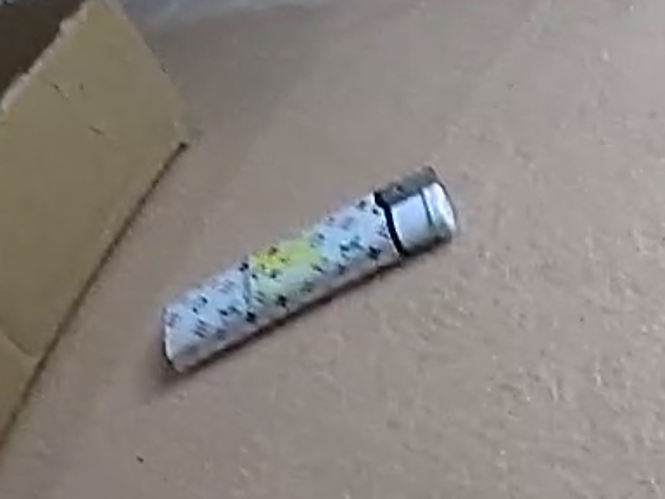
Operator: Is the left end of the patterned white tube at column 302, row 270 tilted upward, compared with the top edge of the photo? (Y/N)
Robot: N
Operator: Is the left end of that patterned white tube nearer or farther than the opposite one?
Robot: farther
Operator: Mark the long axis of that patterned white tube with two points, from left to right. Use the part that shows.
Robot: column 159, row 347 and column 449, row 198
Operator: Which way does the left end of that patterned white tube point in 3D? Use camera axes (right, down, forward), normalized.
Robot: (-0.89, 0.41, 0.22)
